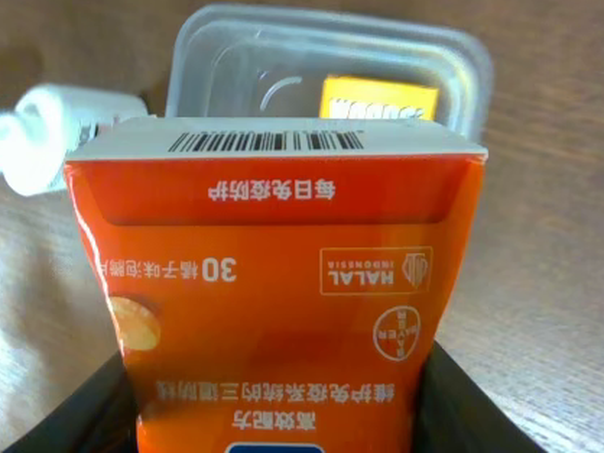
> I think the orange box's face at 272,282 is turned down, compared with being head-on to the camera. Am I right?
yes
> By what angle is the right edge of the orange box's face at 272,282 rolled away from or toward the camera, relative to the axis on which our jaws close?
3° toward
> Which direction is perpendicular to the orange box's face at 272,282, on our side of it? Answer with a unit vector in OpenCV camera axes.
[0.05, 0.25, -0.97]
